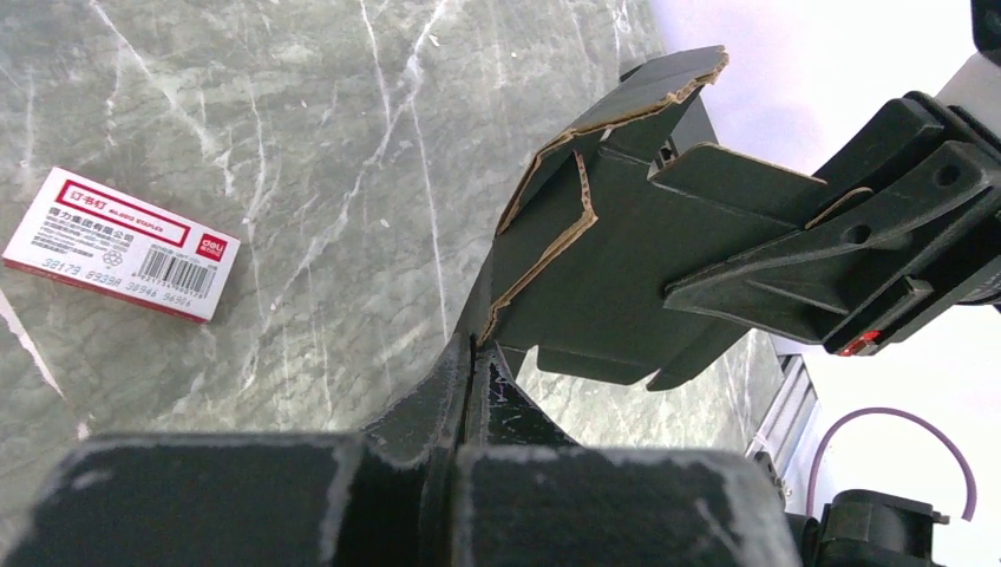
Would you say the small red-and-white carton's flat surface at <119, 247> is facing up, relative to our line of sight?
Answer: yes
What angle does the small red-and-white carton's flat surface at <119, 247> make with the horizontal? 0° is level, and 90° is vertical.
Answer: 1°
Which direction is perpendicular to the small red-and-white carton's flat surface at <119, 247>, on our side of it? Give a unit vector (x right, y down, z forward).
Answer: (0.65, -0.17, -0.74)
